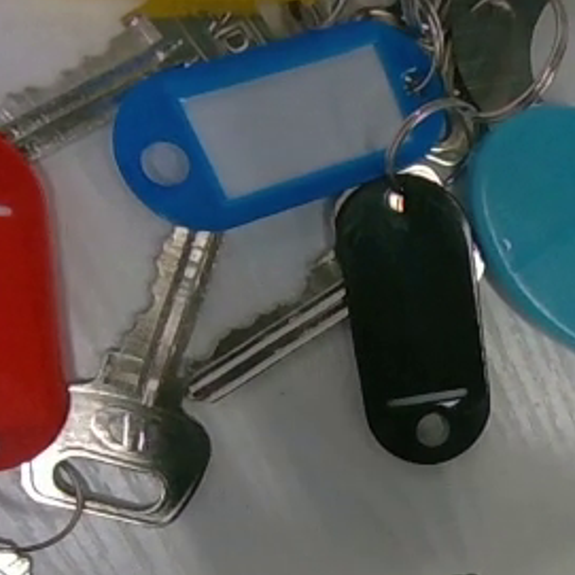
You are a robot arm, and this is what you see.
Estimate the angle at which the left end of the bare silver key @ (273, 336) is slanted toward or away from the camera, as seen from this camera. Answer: 0 degrees.
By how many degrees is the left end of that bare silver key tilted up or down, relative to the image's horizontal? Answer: 35 degrees down.
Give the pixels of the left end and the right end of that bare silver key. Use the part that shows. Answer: (187, 395) and (354, 280)
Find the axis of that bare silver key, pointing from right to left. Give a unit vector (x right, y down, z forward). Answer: (-0.81, 0.59, -0.05)
